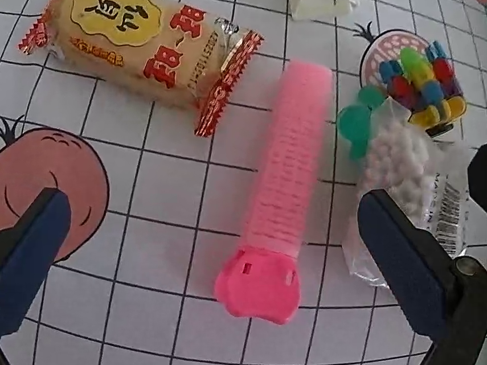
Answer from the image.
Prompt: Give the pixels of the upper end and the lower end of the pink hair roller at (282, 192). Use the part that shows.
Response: (307, 62) and (248, 319)

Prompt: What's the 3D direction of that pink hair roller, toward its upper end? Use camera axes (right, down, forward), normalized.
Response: [0.24, -0.94, 0.23]

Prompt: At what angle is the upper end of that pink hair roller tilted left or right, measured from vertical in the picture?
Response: 13 degrees right

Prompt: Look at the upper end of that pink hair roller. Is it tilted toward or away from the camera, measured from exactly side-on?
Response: Away

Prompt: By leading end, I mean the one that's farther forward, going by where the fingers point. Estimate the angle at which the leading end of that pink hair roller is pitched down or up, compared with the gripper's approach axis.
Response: 48 degrees up

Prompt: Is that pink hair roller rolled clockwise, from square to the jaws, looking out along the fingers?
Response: Yep

